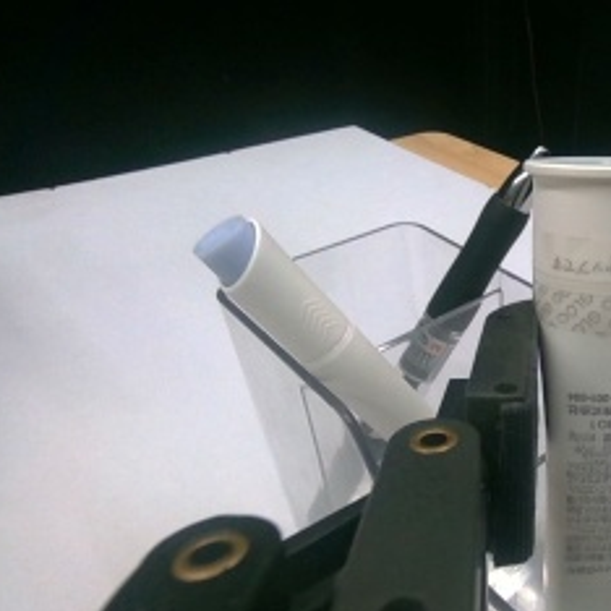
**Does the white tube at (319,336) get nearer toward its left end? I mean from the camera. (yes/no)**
Yes

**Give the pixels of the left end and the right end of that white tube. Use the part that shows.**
(212,229) and (416,432)

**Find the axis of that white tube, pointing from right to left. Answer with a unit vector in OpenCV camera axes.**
(-0.62, -0.68, -0.39)

